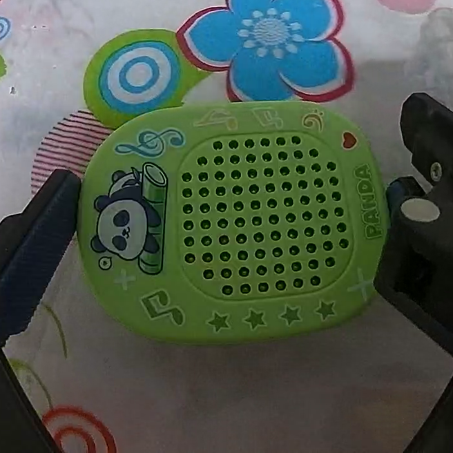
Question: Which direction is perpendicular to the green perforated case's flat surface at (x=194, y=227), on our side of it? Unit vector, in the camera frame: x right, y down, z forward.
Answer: x=0.01, y=-0.17, z=-0.99

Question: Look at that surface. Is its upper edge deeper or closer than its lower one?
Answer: deeper

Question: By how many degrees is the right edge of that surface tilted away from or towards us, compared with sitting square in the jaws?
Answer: away from us by 1 deg

